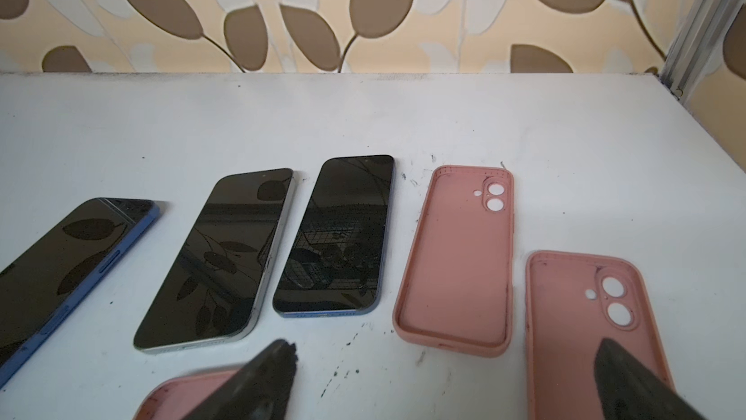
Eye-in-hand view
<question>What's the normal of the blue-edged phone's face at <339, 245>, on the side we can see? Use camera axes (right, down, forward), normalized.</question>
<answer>[-0.20, -0.65, -0.73]</answer>
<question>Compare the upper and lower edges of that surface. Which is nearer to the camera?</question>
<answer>Lower</answer>
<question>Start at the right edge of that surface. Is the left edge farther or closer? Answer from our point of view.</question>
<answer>Farther</answer>
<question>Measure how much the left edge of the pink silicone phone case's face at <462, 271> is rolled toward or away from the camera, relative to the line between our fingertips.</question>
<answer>2 degrees away</answer>
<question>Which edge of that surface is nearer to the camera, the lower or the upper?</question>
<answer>Lower</answer>
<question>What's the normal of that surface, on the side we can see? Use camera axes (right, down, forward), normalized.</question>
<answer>[-0.20, -0.66, -0.72]</answer>
